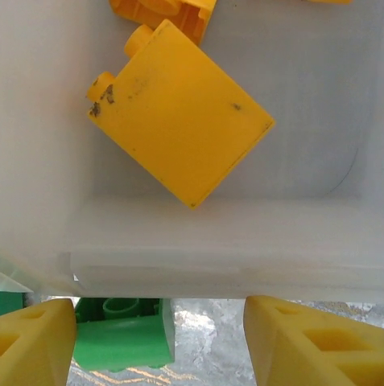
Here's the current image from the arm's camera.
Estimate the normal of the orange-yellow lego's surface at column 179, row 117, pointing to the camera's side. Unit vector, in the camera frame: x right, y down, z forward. x=0.08, y=0.15, z=-0.99
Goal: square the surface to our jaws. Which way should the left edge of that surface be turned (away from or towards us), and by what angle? Turn it 2 degrees towards us
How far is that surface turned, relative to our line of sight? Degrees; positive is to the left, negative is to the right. -2
